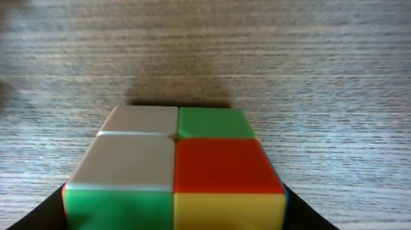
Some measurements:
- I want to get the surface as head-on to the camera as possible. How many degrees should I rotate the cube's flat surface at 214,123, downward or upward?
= Turn it down by 66 degrees.
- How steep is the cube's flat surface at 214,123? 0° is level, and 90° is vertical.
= 87 degrees.
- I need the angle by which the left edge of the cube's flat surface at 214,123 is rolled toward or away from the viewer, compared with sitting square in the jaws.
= Toward by 1 degree.
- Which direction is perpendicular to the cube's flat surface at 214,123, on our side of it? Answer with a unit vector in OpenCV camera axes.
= [0.05, -0.92, -0.39]
